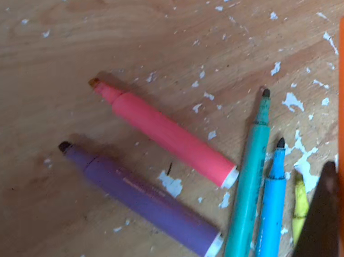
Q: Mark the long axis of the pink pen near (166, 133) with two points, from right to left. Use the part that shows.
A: (234, 182) and (91, 79)
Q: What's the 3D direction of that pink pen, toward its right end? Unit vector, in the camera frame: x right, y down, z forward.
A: x=0.76, y=0.59, z=-0.26
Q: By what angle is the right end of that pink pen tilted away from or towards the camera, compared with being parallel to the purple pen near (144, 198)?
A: 0 degrees
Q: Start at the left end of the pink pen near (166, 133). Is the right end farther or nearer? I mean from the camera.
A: nearer
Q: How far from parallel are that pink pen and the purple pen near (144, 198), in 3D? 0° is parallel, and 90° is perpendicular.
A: 2 degrees
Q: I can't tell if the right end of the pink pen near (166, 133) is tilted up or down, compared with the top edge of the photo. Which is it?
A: down
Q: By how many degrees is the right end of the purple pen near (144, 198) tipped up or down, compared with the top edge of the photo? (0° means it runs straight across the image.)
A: 33 degrees down
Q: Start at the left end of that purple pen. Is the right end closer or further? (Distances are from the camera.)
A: closer
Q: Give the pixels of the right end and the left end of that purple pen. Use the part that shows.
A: (220, 248) and (60, 144)
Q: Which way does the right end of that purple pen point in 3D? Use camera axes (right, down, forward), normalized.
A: x=0.78, y=0.57, z=-0.26
